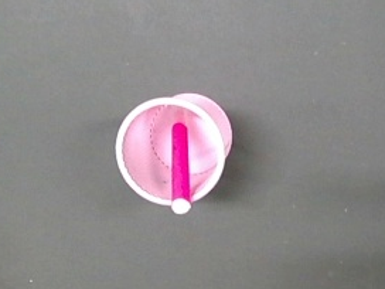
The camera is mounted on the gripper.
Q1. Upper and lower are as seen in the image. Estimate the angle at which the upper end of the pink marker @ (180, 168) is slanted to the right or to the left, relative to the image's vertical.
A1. 2 degrees left

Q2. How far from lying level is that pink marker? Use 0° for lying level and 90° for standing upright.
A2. 53 degrees

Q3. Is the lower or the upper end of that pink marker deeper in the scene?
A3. upper

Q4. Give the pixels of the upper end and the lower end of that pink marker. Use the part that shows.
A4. (179, 122) and (181, 213)

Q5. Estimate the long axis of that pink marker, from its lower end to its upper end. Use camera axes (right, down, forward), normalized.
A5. x=-0.03, y=-0.70, z=0.71

